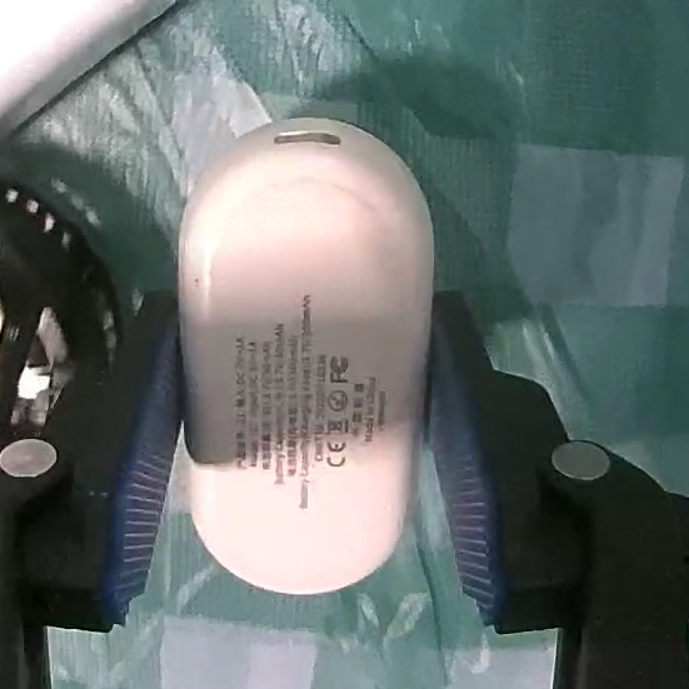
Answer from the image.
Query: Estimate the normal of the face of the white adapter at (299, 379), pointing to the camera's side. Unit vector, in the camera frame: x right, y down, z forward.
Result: (0.02, 0.36, -0.93)
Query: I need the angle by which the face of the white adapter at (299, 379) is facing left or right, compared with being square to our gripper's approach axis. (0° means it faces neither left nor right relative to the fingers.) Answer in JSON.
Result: {"direction": "left", "degrees": 2}
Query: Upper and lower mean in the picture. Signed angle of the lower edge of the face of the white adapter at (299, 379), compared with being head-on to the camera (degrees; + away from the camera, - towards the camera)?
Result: 24
